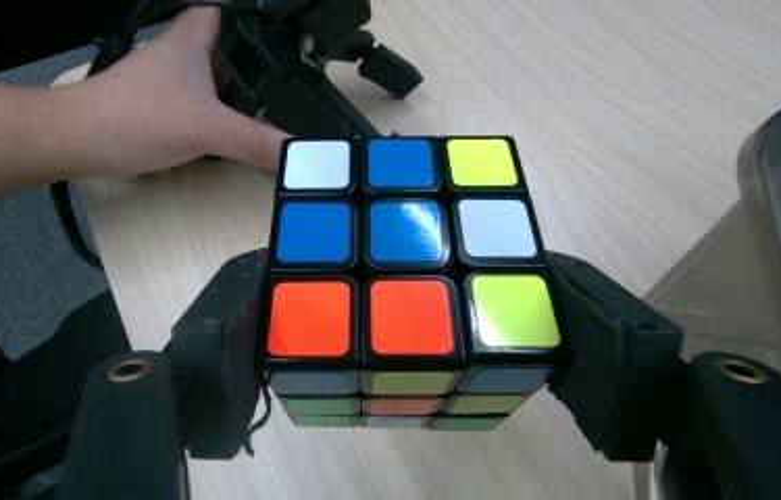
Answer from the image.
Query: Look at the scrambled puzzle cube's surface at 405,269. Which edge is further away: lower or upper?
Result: the upper edge
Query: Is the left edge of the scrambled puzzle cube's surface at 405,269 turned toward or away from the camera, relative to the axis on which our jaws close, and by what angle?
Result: 0 degrees
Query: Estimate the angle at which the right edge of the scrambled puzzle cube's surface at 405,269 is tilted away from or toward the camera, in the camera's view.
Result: away from the camera by 6 degrees
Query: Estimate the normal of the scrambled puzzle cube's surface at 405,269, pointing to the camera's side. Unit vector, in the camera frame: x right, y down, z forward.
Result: [0.06, -0.51, -0.86]
